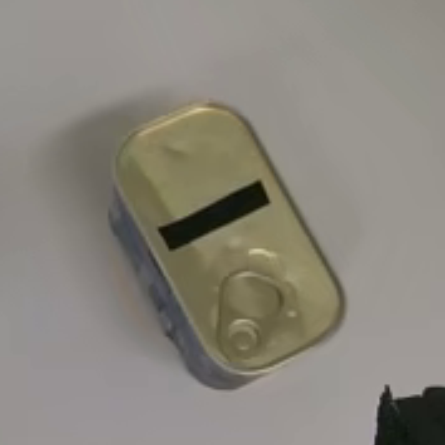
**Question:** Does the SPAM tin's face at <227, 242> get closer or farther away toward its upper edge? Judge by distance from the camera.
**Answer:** Farther away

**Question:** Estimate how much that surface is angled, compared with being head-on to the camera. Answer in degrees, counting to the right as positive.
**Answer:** 11

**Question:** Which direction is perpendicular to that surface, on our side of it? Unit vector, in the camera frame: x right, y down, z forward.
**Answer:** [0.17, -0.33, -0.93]

